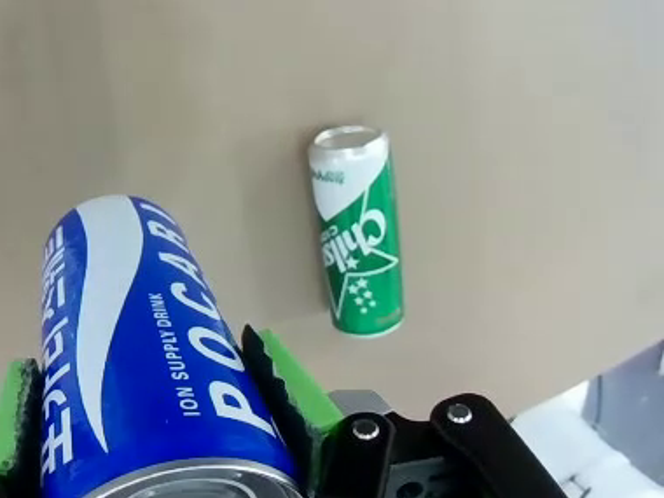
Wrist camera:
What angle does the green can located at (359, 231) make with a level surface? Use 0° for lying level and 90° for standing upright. 1°
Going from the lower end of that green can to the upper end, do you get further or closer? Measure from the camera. closer
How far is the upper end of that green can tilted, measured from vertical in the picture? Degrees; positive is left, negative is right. 7
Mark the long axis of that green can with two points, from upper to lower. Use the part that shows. (344, 125) and (369, 337)
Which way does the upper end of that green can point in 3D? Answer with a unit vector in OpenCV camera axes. [-0.12, -0.89, -0.43]
